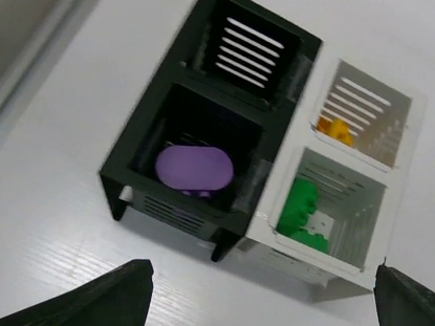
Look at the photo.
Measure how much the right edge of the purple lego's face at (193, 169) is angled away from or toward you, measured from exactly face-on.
away from me by 8 degrees
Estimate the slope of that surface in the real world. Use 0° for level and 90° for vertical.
3 degrees
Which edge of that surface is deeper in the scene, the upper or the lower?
the upper edge
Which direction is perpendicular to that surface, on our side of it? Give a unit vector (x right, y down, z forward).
x=0.18, y=-0.40, z=-0.90
